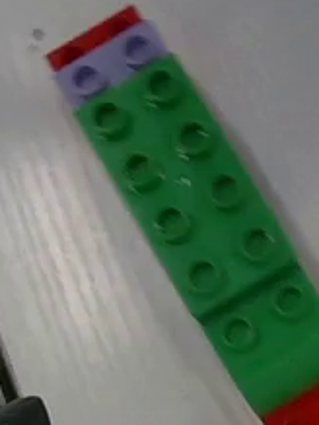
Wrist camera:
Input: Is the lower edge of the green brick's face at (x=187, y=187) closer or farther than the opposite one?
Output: Closer
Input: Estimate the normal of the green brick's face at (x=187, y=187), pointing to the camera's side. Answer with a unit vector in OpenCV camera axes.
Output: [-0.11, -0.18, -0.98]
